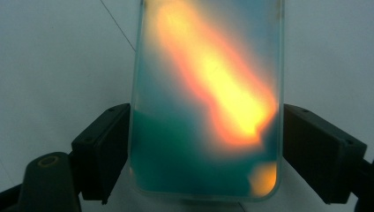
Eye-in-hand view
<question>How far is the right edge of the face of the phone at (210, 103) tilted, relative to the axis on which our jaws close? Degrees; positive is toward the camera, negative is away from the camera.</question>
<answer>1</answer>
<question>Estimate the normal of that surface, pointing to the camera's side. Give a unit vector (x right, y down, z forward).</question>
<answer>x=-0.02, y=-0.11, z=-0.99</answer>
